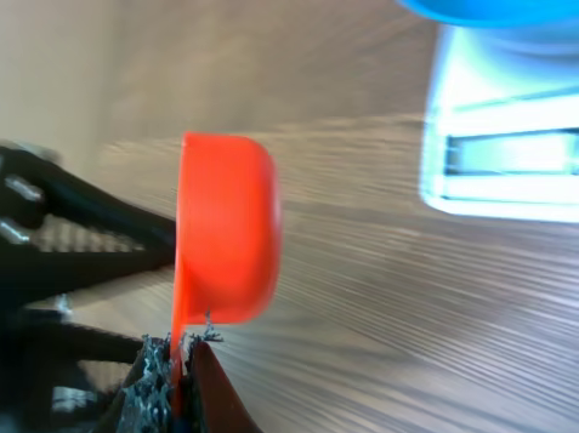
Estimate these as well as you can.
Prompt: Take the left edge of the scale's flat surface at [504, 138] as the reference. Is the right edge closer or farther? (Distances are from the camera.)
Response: closer

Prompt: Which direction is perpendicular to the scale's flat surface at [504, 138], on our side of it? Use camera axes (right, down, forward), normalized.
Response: [-0.70, -0.04, -0.72]

